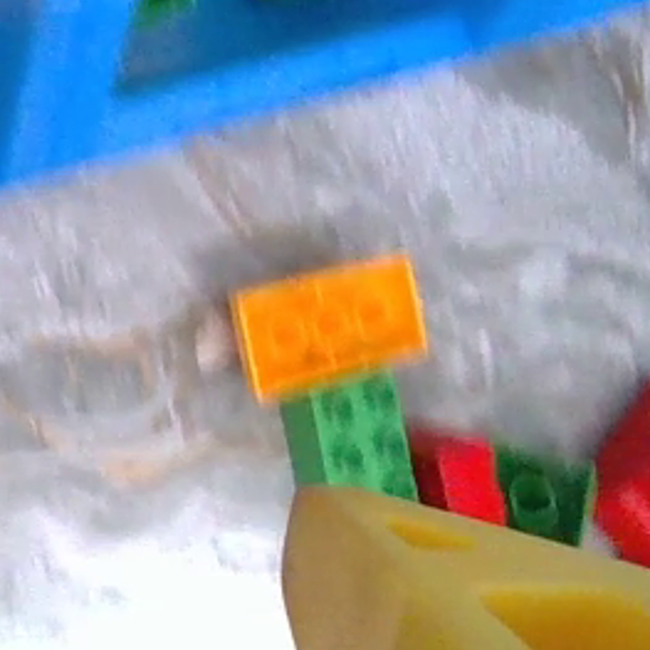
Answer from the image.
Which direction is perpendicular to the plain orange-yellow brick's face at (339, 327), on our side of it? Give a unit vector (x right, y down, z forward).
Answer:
x=0.55, y=0.06, z=-0.83
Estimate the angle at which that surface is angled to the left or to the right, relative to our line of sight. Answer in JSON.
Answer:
{"direction": "right", "degrees": 34}
